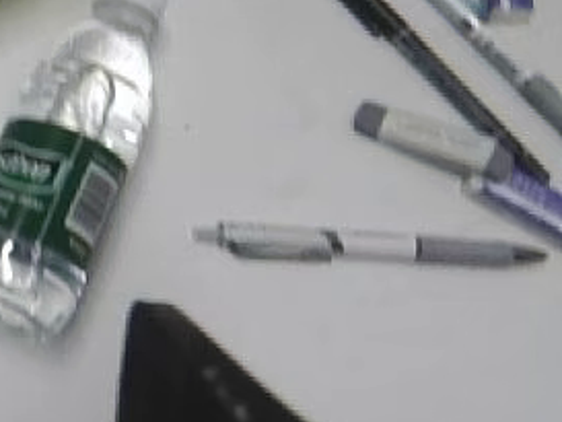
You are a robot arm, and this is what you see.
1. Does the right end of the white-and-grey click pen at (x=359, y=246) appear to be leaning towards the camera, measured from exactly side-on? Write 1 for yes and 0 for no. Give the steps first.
Ends: right (x=546, y=256); left (x=194, y=237)
Axis, left to right (right, down, forward): [0.98, 0.03, 0.22]
Result: 0
